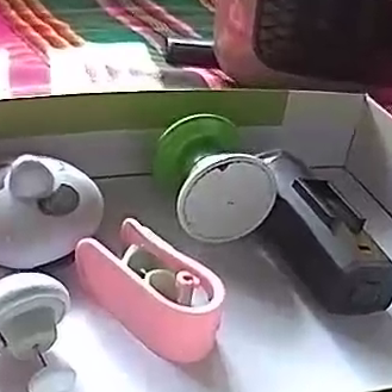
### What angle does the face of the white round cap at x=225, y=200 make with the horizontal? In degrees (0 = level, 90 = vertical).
90°

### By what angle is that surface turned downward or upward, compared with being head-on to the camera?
down by 36°

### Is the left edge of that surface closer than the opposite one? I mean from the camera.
yep

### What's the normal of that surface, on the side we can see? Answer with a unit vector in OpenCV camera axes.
(0.36, 0.53, -0.77)

